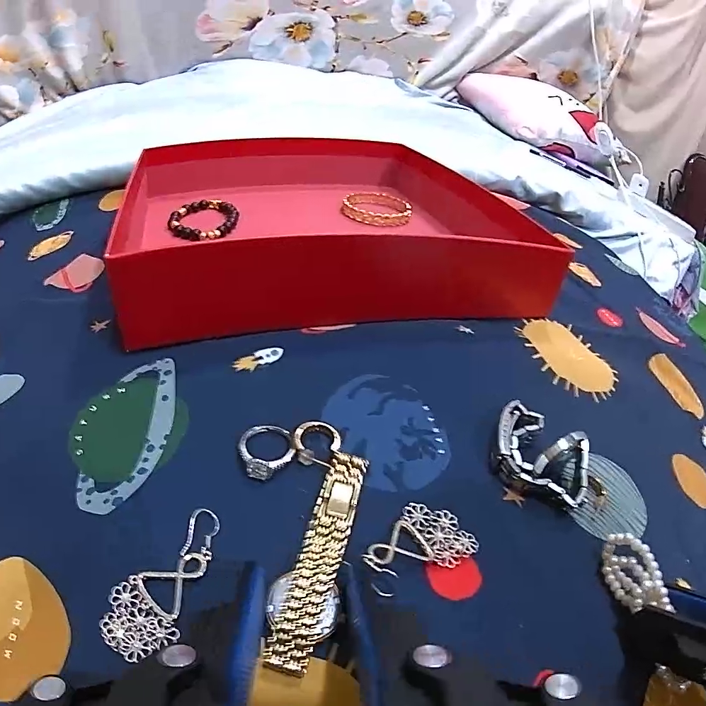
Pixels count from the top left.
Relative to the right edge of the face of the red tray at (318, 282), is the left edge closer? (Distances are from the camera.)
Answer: yep
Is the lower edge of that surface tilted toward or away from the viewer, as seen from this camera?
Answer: away
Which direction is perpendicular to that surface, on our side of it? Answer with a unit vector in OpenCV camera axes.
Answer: [0.32, 0.63, -0.71]
